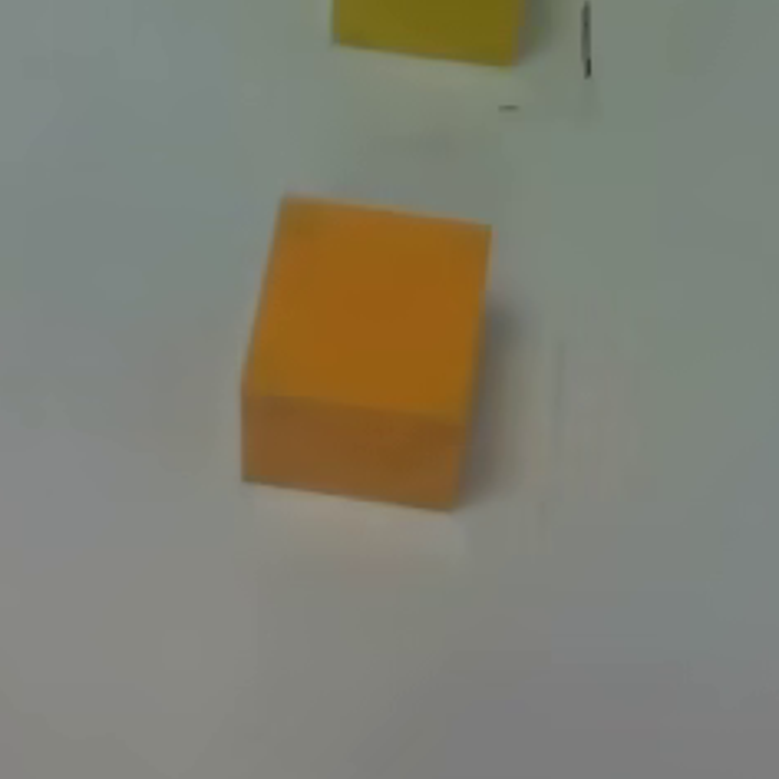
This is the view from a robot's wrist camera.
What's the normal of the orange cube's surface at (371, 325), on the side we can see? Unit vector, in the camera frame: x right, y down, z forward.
(0.02, -0.41, -0.91)
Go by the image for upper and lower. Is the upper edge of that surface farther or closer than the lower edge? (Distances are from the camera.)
Farther
